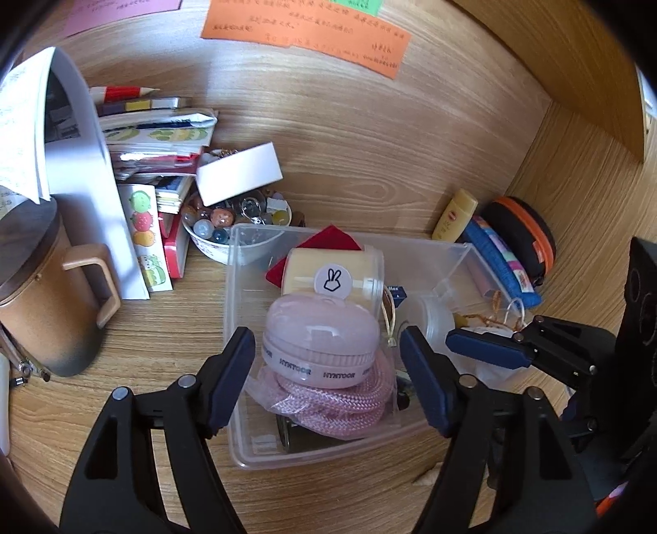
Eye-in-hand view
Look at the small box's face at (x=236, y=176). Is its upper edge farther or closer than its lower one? closer
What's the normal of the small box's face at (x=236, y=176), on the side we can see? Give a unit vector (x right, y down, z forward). [0.29, 0.54, -0.79]
